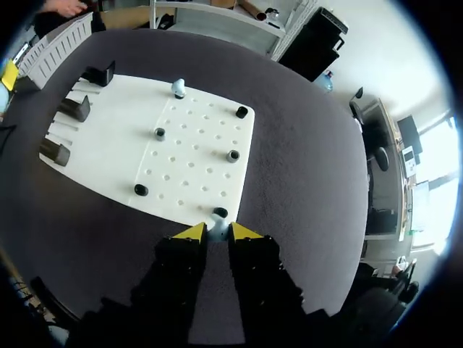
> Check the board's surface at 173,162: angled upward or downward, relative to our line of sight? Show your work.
Normal (right, down, forward): x=0.32, y=-0.19, z=-0.93
Result: upward
